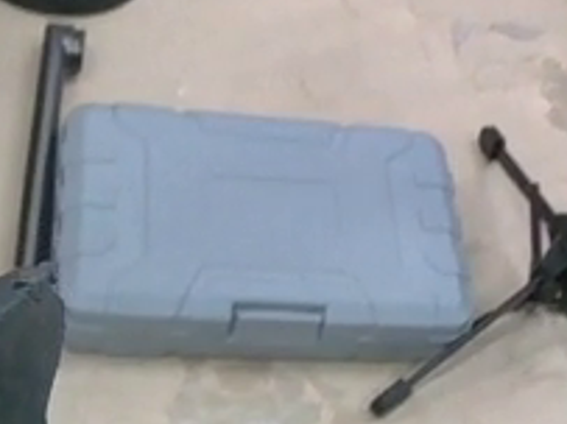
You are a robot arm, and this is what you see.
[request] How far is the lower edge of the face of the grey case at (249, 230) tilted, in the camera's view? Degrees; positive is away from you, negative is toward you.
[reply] -32
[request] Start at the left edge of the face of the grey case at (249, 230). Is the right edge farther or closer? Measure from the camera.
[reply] farther
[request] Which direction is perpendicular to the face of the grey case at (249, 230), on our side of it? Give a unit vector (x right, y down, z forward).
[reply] (0.23, -0.53, -0.82)
